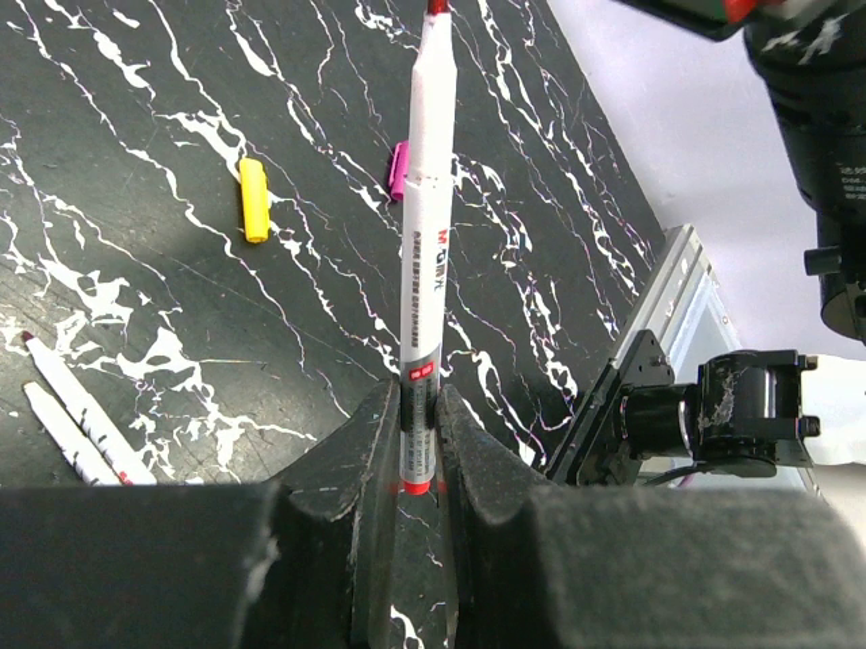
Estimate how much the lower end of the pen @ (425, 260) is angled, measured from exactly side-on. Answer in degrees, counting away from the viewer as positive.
32
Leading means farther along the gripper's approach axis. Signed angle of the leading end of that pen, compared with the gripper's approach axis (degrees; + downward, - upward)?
-74
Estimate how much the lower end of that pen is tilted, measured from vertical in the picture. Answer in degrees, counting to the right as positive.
-3
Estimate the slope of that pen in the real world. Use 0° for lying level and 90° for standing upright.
35 degrees.
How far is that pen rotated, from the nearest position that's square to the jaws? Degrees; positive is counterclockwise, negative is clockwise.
-3
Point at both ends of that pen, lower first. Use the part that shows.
(413, 494) and (438, 0)
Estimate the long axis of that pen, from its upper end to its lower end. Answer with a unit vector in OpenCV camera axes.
(-0.06, 0.84, 0.55)
